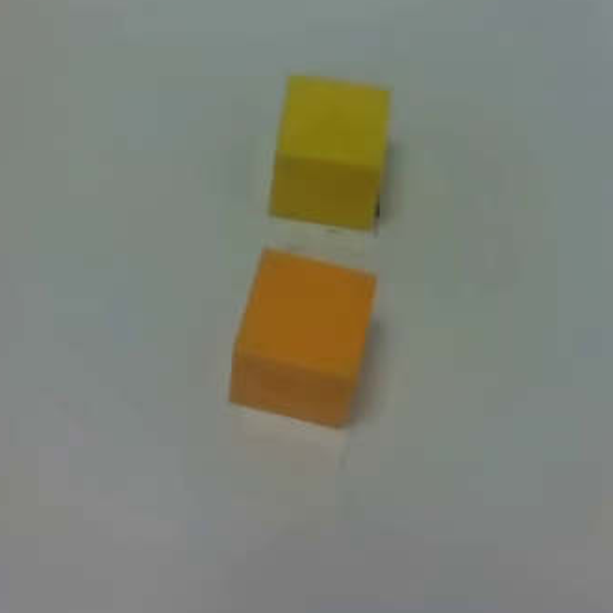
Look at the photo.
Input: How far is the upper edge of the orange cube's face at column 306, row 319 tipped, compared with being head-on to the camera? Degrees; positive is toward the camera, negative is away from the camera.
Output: -28
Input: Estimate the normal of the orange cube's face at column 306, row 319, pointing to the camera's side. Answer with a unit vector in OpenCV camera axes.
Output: (0.11, -0.48, -0.87)
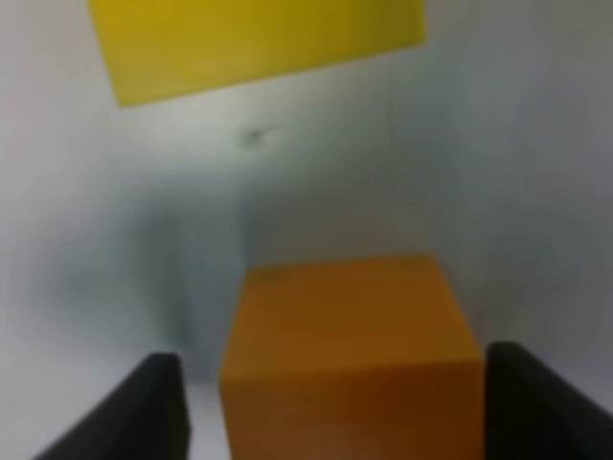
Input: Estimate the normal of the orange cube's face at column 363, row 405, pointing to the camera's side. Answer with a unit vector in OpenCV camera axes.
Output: (0.01, 0.31, -0.95)
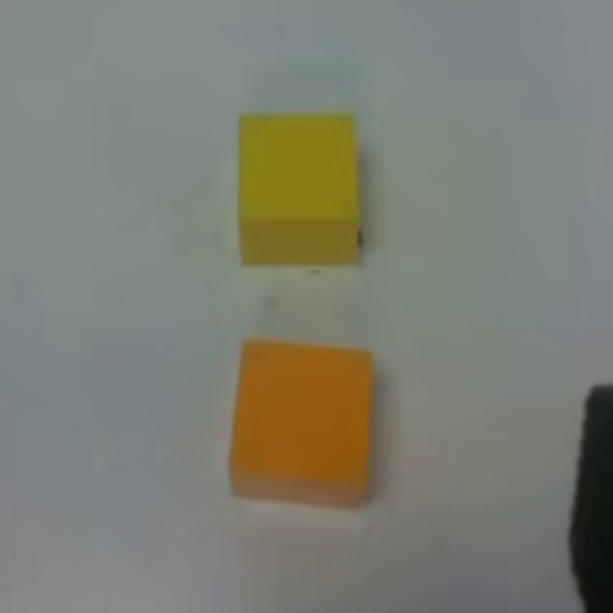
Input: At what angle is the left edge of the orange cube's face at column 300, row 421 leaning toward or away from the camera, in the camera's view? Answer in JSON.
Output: {"direction": "toward", "degrees": 2}
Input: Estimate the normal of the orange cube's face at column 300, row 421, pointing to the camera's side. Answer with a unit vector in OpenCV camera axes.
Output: (0.04, -0.34, -0.94)
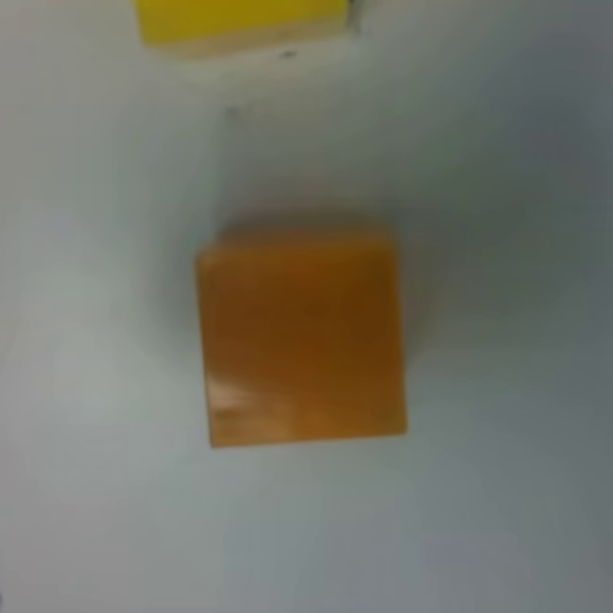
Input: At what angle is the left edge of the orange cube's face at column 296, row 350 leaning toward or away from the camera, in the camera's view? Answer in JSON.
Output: {"direction": "none", "degrees": 0}
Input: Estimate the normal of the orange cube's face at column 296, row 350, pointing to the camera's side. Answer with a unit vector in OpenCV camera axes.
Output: (0.01, 0.15, -0.99)
